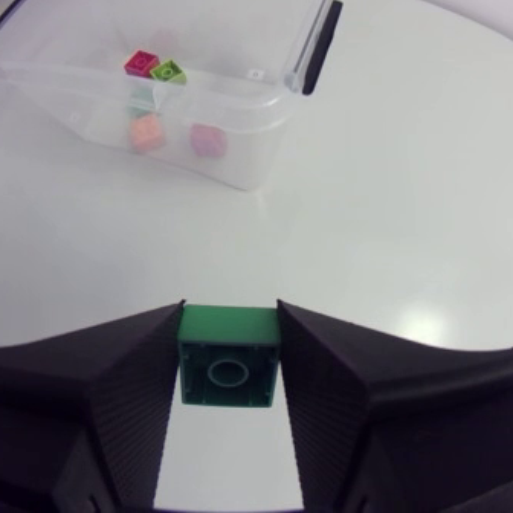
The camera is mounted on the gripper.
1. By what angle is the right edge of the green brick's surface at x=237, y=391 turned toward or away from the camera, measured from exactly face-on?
0 deg
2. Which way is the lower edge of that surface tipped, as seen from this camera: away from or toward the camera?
Away from the camera
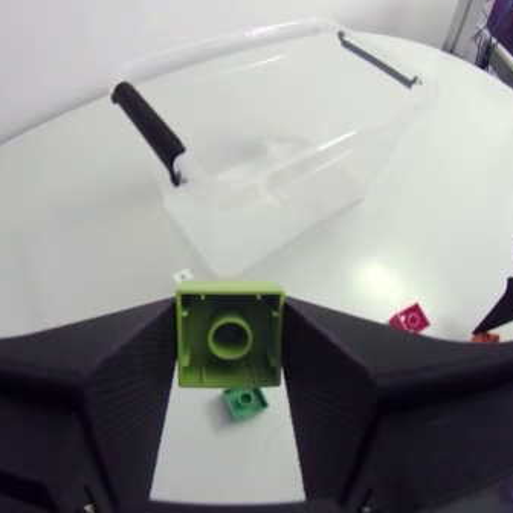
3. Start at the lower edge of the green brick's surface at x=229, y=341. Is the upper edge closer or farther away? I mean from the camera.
Closer
